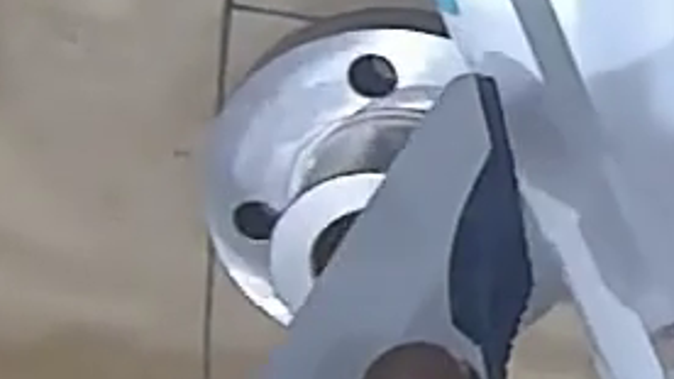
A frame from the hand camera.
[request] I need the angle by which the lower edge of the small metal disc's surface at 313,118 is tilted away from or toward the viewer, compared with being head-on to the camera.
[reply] 15° away
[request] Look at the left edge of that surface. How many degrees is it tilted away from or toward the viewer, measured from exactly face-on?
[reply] 15° away
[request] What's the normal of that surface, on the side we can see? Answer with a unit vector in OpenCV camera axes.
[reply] [-0.24, 0.30, -0.92]
